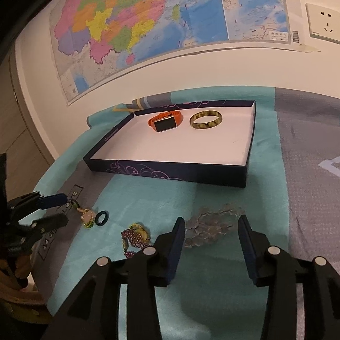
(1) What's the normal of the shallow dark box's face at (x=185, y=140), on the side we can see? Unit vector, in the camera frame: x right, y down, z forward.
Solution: x=-0.33, y=-0.70, z=-0.64
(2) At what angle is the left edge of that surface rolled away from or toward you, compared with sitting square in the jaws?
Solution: Away by 9 deg.
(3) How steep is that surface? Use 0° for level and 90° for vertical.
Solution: 1 deg.
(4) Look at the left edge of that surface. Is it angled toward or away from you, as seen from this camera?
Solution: Away.
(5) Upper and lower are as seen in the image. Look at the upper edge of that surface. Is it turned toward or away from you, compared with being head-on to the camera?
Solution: Away.
